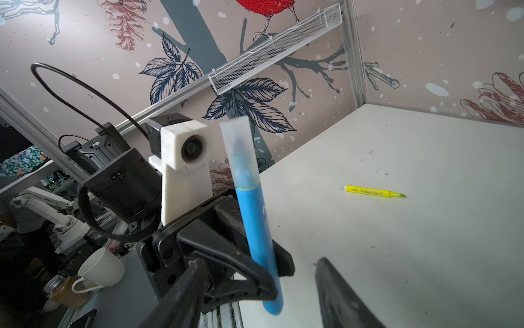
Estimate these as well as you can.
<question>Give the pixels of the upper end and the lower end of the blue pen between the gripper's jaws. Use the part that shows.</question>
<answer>(231, 119) and (280, 313)</answer>
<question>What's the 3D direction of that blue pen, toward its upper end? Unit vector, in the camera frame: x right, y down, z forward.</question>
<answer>x=-0.21, y=-0.91, z=-0.35</answer>
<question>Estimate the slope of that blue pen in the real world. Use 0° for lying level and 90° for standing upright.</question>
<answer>73 degrees</answer>
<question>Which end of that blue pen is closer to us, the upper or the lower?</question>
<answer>the upper end</answer>
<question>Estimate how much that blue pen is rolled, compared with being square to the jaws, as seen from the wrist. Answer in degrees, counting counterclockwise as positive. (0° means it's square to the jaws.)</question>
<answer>12</answer>
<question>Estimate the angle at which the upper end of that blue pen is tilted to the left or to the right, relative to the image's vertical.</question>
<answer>14 degrees to the left</answer>
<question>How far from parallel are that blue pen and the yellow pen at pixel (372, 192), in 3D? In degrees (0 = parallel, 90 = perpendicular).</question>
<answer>88 degrees</answer>
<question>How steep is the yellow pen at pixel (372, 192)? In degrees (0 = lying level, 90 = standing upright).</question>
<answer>1 degree</answer>
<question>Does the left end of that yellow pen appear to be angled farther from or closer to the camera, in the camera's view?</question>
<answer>farther from the camera</answer>
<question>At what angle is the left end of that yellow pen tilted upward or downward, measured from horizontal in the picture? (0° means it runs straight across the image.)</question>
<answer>8 degrees upward</answer>
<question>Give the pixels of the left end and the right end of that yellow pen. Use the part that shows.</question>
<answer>(344, 188) and (405, 196)</answer>
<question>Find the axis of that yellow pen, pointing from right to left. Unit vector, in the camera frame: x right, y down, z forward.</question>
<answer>x=-0.74, y=-0.05, z=0.67</answer>
